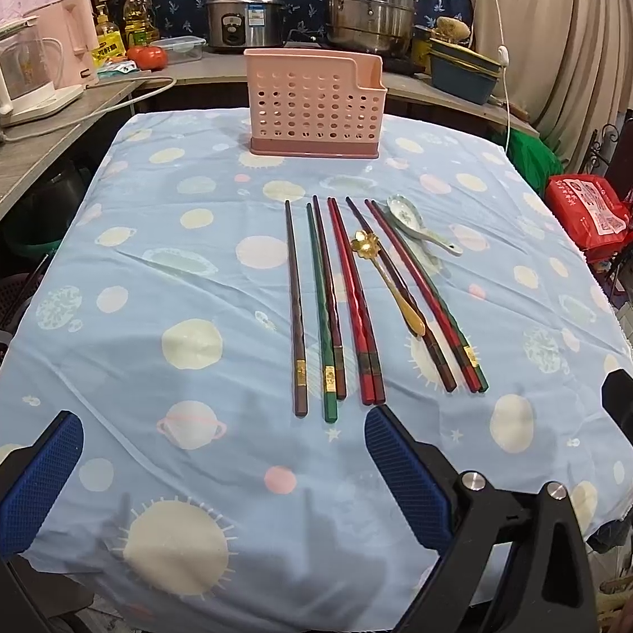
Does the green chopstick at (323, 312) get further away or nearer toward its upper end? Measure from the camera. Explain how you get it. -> Ends: upper (308, 202); lower (330, 422)
Axis, lower to upper (right, down, forward): (-0.07, -0.79, 0.61)
Result: Further away
